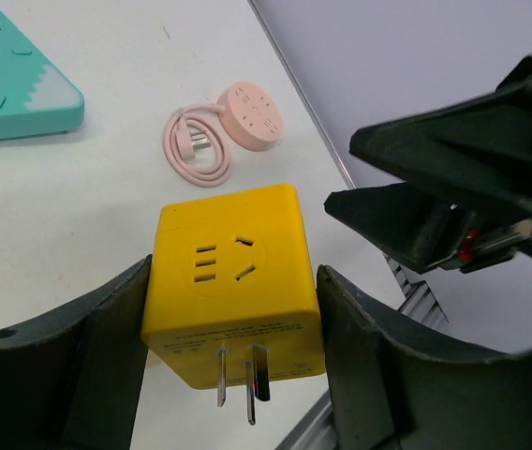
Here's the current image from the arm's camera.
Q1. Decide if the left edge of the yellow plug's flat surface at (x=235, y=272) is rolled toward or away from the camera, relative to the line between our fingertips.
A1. Away from the camera

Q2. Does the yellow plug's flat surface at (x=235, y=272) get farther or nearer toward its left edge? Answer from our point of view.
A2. Farther

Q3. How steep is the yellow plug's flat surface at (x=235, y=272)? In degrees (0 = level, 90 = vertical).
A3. 49°

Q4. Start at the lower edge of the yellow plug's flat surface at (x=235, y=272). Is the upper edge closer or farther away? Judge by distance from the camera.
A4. Farther away

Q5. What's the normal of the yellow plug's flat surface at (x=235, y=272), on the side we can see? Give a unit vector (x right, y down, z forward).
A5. (-0.14, -0.64, -0.75)

